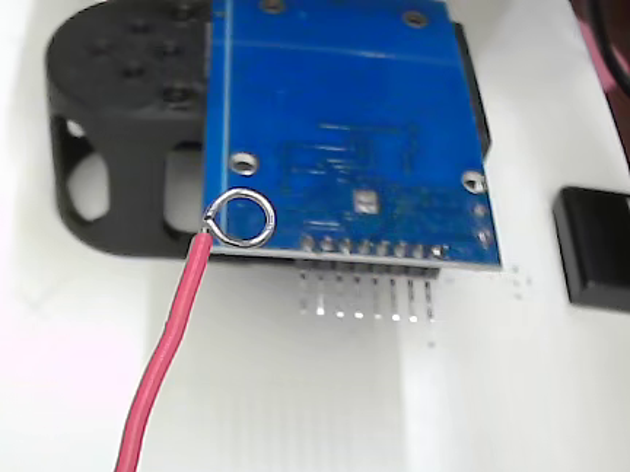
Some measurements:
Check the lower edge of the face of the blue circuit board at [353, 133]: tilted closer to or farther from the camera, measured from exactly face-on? closer to the camera
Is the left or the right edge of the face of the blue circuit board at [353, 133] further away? the right edge
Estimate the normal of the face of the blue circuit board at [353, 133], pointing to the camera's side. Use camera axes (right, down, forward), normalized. (0.13, -0.63, -0.76)
